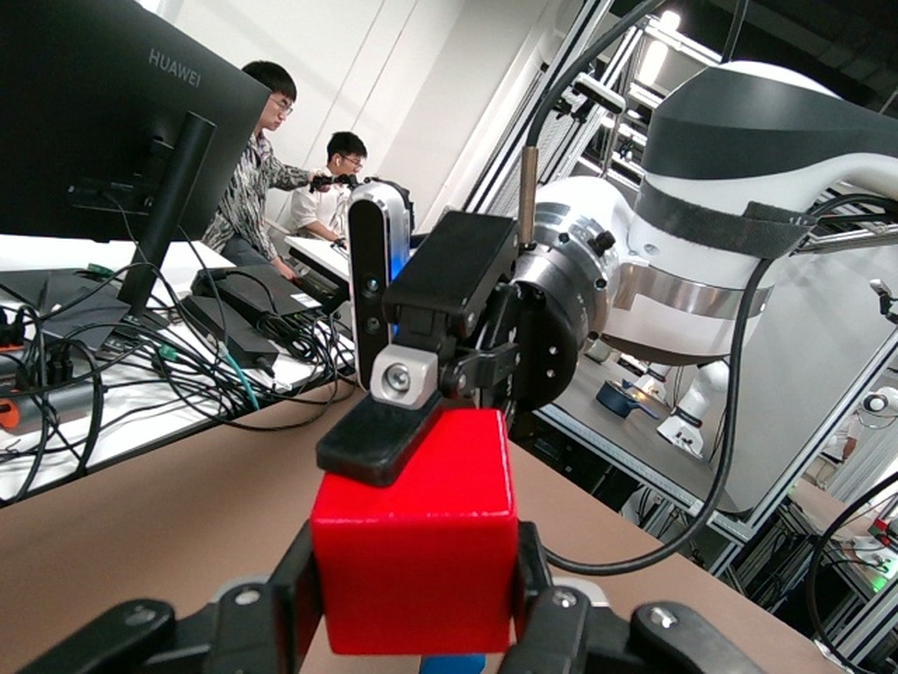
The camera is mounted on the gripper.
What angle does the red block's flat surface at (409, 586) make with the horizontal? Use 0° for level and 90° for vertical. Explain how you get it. Normal (right, down, forward): [-0.01, 0.40, -0.92]
Up: [0.50, -0.84, -0.21]
Result: 82 deg
